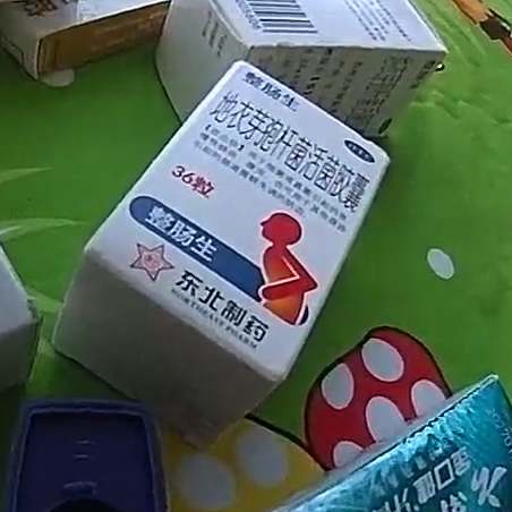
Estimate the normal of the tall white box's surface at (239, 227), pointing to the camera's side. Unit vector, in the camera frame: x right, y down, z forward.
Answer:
x=0.39, y=-0.50, z=-0.77
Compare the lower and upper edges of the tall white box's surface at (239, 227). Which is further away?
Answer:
The upper edge.
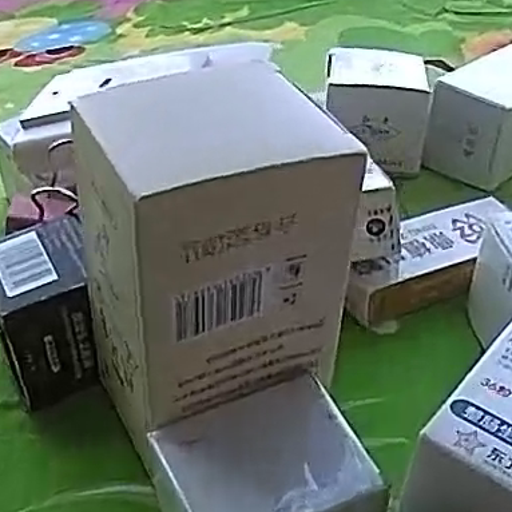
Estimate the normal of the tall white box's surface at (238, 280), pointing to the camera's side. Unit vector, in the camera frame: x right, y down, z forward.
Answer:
x=0.44, y=0.56, z=-0.71
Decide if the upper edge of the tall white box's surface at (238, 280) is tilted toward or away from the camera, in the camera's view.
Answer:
Toward.
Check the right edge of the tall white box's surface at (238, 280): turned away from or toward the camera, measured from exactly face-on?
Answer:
Away.
